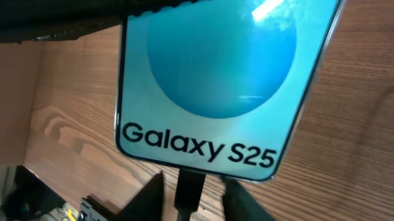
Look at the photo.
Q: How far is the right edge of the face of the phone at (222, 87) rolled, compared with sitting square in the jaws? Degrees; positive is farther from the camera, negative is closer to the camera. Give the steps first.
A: Normal (right, down, forward): (-0.06, 0.26, -0.96)
Line between the fingertips: (1.00, 0.01, 0.00)
Result: -3
